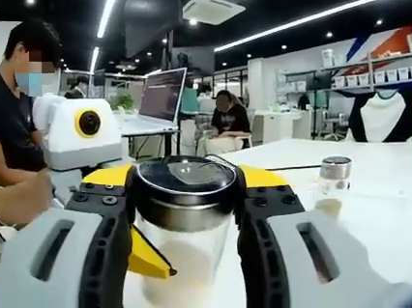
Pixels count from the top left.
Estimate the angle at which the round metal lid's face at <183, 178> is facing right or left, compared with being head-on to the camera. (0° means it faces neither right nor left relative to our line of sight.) 3° right
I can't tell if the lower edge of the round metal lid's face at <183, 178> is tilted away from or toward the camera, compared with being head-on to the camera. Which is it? toward
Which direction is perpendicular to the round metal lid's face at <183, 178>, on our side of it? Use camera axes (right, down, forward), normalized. x=0.05, y=-0.92, z=-0.39
